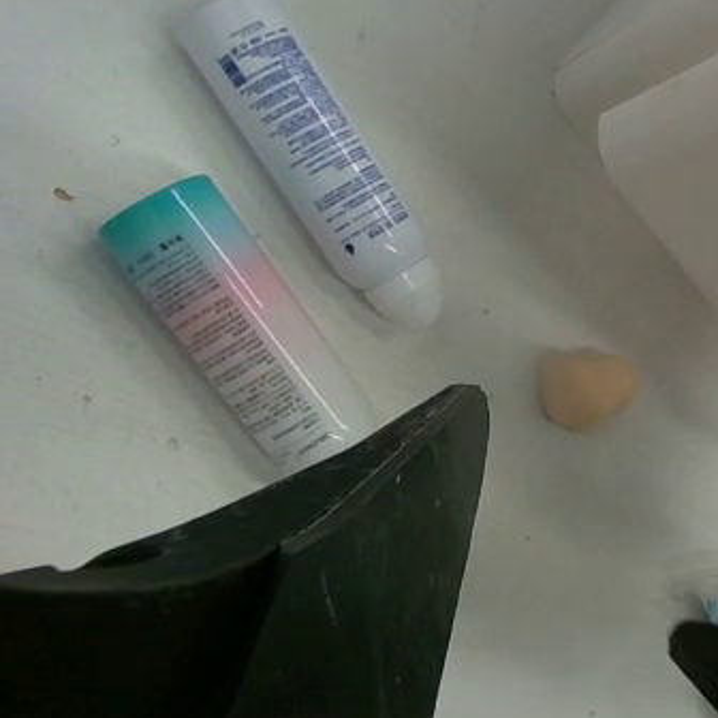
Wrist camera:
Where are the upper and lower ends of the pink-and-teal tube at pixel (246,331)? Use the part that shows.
(151,195) and (334,457)
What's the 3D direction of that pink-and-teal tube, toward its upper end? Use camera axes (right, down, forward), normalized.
x=-0.53, y=-0.84, z=-0.12
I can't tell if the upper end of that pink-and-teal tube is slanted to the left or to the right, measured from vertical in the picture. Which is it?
left
